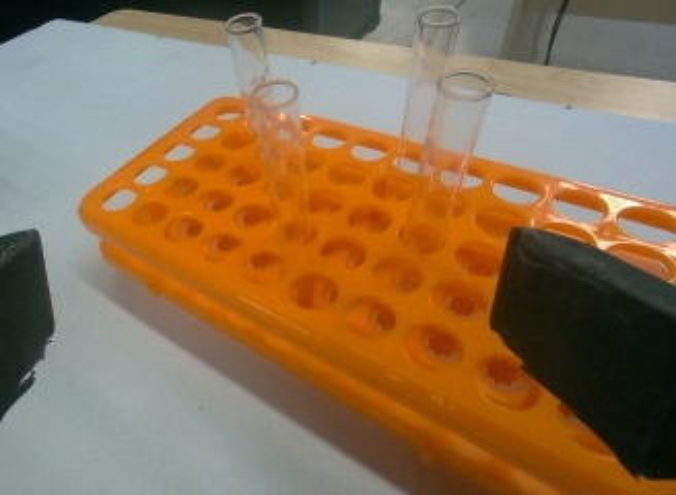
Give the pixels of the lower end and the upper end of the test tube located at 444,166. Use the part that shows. 417,251 and 474,72
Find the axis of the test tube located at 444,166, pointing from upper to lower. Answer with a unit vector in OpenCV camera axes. x=-0.05, y=0.60, z=0.80
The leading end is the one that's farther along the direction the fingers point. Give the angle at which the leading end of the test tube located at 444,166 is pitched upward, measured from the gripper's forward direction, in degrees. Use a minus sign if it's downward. -55
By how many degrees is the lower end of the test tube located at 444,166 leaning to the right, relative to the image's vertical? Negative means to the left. -17
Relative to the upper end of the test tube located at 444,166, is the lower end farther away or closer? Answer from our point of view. Farther away.
